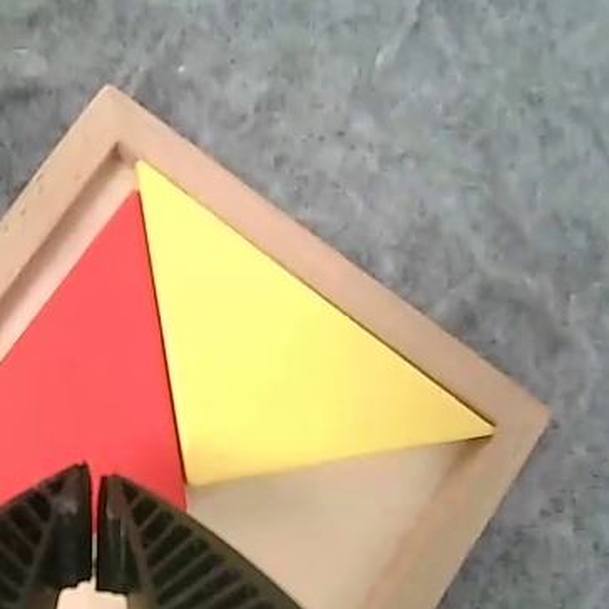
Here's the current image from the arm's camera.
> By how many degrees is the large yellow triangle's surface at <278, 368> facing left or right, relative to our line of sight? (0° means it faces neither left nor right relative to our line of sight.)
19° right
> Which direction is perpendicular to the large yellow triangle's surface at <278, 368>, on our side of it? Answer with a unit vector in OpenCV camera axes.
x=0.36, y=-0.16, z=-0.92
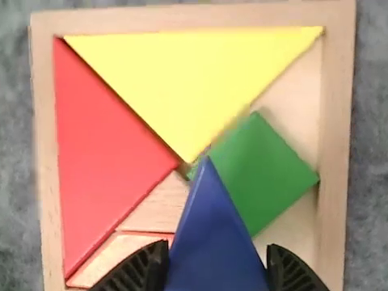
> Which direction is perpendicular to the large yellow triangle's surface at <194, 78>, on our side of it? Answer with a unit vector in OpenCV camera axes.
x=-0.21, y=-0.02, z=-0.98
